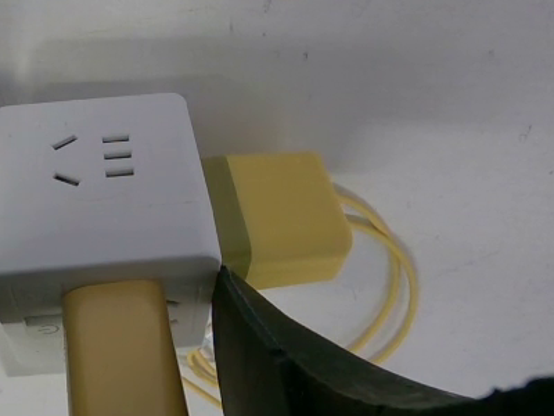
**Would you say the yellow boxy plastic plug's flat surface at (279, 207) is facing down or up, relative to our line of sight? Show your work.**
Normal (right, down, forward): (0.18, -0.57, -0.80)
Result: up

